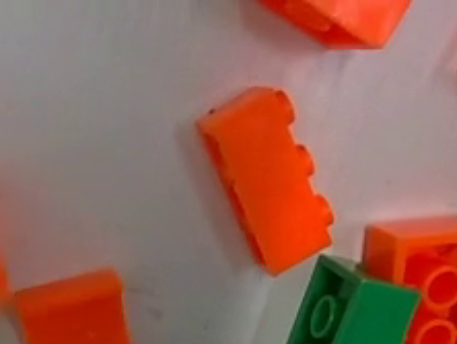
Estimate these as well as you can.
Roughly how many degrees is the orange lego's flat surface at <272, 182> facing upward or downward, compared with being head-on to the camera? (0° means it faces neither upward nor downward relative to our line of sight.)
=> 8 degrees down
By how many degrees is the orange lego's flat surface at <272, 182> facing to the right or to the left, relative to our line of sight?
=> 15 degrees right
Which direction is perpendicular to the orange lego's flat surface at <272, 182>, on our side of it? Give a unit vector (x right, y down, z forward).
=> x=0.22, y=0.11, z=-0.97
